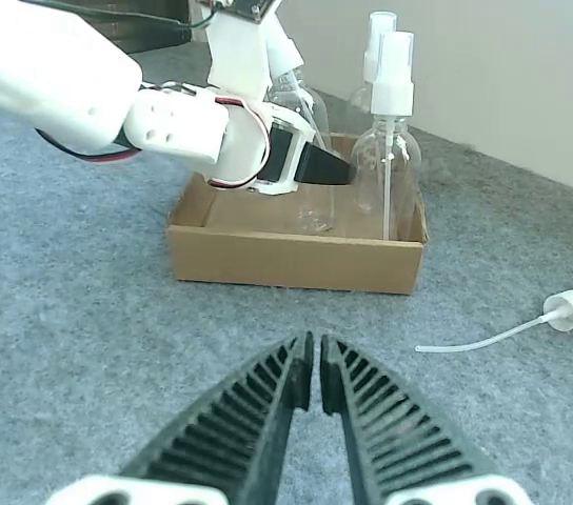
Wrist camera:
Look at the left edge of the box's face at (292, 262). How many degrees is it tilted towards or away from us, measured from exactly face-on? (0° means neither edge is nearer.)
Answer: Away by 7 degrees.
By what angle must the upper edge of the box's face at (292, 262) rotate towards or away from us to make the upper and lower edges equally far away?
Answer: Turn it away from us by 42 degrees.
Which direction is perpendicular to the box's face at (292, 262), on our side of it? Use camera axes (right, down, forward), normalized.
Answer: (-0.11, 0.65, -0.75)
